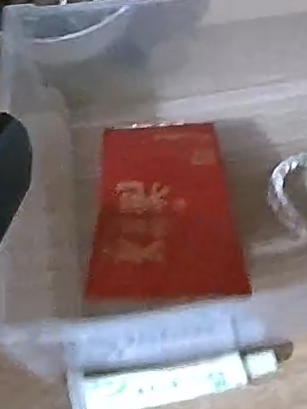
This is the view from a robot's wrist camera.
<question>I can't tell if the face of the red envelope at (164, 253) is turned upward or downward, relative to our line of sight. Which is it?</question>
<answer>Up</answer>
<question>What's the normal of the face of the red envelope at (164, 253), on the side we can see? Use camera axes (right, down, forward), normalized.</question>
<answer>[-0.02, -0.86, -0.52]</answer>
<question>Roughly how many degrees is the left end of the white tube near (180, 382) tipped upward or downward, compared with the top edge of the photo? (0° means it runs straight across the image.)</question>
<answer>Down by 12°</answer>
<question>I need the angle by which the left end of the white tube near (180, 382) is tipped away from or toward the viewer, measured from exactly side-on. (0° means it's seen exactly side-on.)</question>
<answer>Away by 4°</answer>
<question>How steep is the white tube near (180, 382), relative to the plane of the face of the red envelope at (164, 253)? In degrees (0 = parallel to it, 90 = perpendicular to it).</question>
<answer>11°</answer>
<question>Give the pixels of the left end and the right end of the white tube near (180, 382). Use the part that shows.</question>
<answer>(68, 400) and (290, 354)</answer>
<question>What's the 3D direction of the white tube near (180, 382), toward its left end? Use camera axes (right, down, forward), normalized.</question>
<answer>[-0.97, 0.23, 0.04]</answer>
